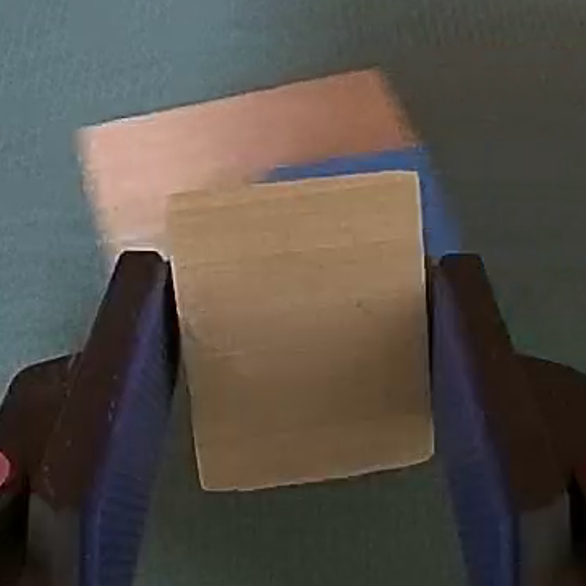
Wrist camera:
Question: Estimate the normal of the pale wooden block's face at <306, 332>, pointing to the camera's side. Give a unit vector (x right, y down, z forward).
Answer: (0.05, 0.32, -0.94)

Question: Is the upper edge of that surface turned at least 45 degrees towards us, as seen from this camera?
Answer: No.

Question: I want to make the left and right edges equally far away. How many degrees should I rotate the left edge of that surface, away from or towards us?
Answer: Turn it 4 degrees away from us.

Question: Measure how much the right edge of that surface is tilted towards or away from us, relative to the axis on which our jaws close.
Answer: 3 degrees away.

